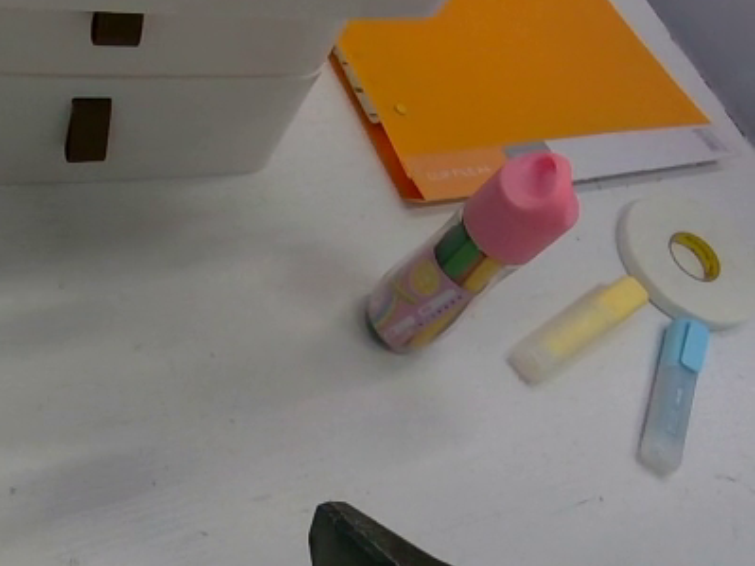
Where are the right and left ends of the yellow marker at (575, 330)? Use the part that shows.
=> (639, 285) and (516, 371)
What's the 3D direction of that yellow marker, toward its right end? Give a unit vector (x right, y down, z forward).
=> [0.69, -0.41, 0.60]
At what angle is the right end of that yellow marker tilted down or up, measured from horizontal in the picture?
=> 35° up
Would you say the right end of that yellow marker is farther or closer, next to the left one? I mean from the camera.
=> farther
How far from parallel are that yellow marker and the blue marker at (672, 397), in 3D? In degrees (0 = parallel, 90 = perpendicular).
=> 29°
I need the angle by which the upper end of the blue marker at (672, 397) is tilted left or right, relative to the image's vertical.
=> 12° right
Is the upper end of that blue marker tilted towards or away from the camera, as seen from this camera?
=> away from the camera
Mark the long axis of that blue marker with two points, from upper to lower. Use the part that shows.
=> (689, 318) and (656, 473)
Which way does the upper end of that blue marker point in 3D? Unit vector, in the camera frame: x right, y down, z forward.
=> [0.29, -0.70, 0.65]
